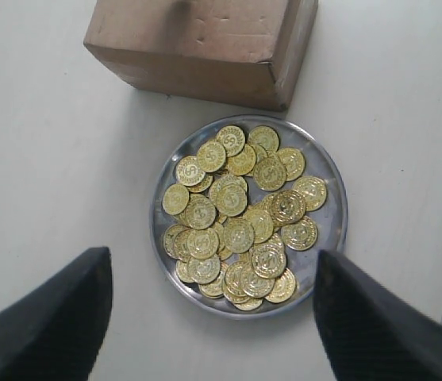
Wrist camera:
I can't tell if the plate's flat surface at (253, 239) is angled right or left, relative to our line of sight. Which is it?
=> Left.
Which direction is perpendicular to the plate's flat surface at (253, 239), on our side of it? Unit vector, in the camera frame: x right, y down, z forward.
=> x=-0.25, y=-0.19, z=-0.95
